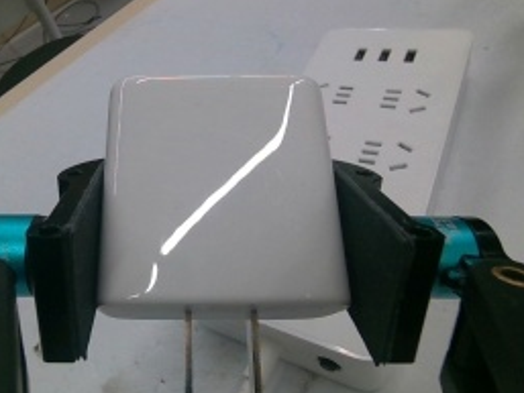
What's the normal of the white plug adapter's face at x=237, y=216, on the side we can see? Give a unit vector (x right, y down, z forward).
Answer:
[0.17, -0.37, -0.92]
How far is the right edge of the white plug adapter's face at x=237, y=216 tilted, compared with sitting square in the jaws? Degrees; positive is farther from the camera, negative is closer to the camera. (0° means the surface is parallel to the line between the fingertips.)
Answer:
-1
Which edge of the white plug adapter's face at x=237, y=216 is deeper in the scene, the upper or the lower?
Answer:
Upper.
